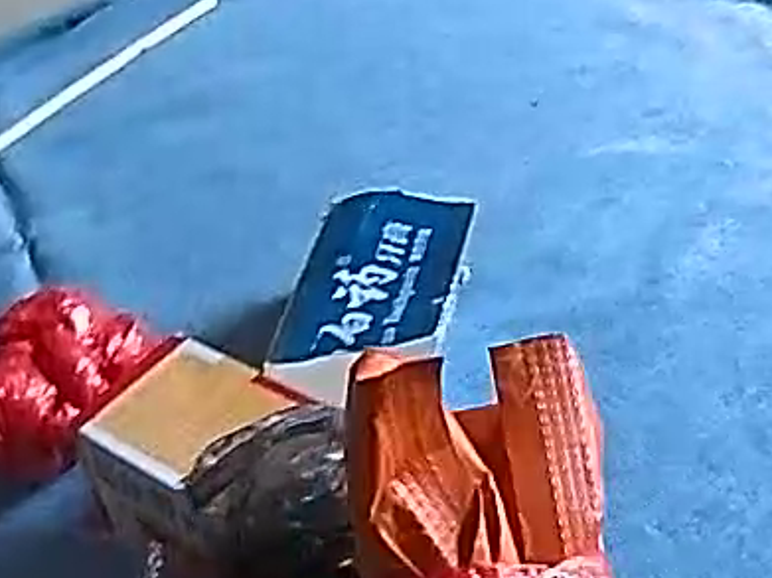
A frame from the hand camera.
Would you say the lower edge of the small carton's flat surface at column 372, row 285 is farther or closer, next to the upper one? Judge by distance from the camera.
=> Closer
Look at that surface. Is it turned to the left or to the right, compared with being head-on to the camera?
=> Left
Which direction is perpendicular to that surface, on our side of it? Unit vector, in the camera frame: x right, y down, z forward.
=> (-0.18, -0.78, -0.59)
